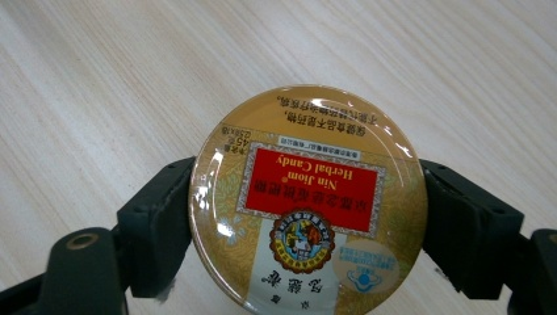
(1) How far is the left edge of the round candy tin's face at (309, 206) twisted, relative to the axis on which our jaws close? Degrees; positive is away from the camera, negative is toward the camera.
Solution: -1
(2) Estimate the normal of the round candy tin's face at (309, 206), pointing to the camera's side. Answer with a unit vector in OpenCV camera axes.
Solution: (0.03, -0.13, -0.99)
